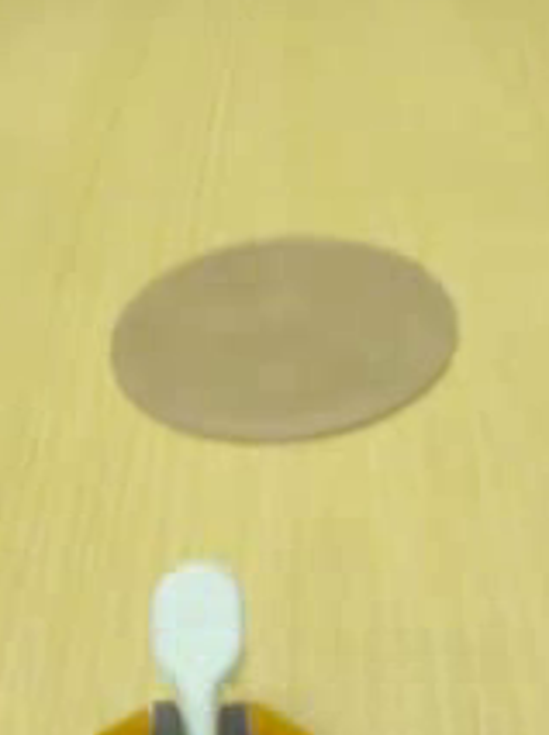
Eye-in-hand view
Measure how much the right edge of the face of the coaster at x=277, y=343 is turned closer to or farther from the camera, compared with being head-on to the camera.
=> closer by 7°
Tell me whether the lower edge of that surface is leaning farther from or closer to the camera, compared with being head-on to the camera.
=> closer
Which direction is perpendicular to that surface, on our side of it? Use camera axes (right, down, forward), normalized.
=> x=-0.08, y=-0.75, z=-0.65
